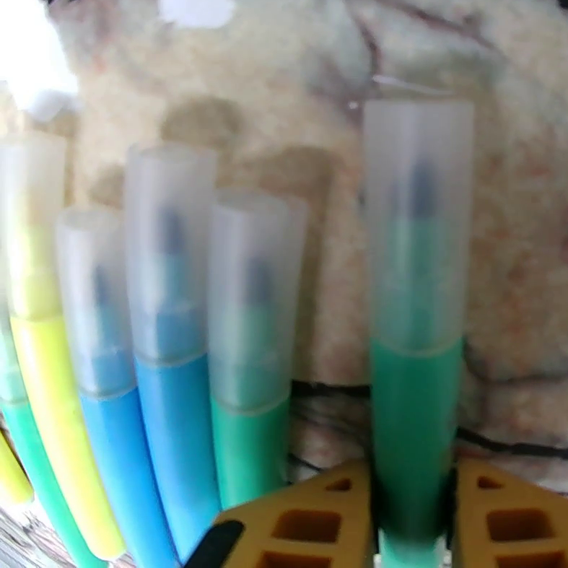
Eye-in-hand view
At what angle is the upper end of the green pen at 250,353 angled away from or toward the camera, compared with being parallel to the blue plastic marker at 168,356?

away from the camera by 2°

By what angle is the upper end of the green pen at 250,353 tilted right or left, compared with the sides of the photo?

right by 3°

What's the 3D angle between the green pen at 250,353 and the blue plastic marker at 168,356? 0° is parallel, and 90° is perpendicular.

4°

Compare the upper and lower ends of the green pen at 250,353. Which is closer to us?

the upper end

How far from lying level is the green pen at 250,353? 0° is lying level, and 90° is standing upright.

9°

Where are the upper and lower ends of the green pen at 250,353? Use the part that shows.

266,192 and 248,510

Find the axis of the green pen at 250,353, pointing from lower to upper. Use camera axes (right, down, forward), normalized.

x=0.12, y=-0.94, z=-0.31

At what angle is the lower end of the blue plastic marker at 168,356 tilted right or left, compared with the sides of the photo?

right by 5°

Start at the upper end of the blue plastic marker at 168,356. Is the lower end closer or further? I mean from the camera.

further

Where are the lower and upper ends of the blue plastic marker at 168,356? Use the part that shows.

205,560 and 167,144

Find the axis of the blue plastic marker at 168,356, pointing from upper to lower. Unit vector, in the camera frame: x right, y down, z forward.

x=-0.06, y=0.94, z=0.35

